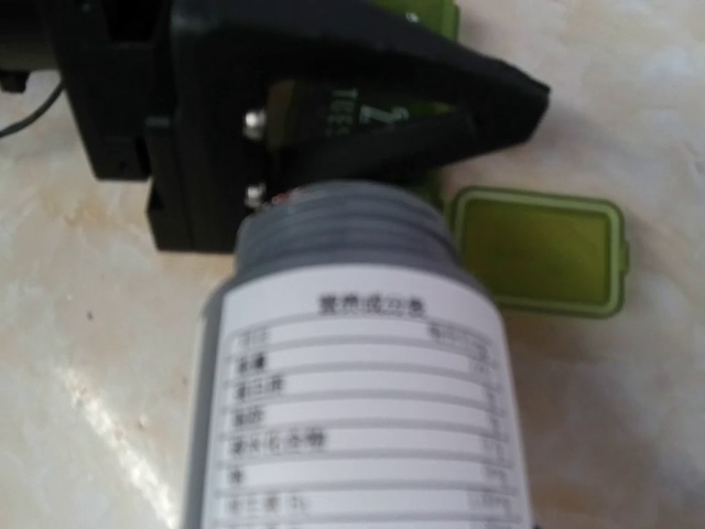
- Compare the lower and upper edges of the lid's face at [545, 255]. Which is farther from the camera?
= The upper edge
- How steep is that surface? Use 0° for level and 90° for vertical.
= 1°
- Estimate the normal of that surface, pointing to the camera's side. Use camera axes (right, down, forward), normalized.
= x=-0.18, y=-0.30, z=-0.94
